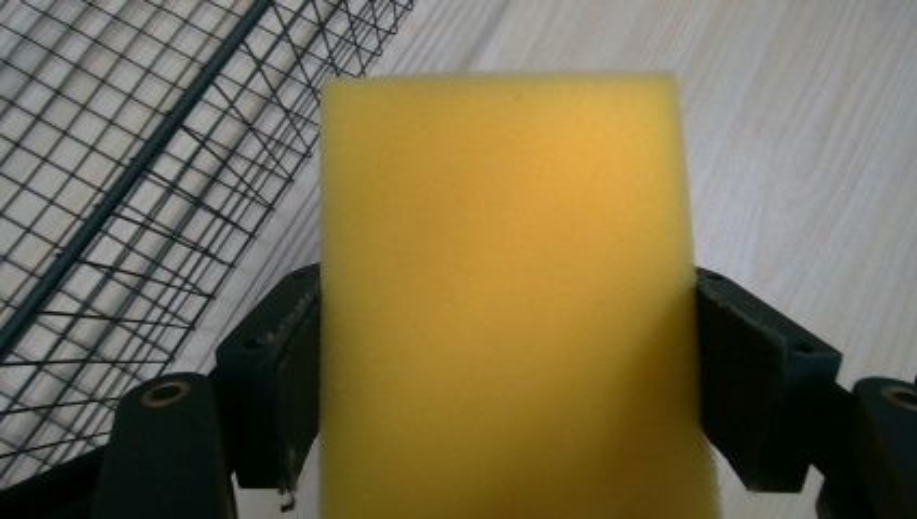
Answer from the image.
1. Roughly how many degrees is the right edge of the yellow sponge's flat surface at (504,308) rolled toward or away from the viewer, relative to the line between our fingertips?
1° away
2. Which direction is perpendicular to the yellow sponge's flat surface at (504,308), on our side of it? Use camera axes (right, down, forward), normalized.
[0.02, -0.07, -1.00]
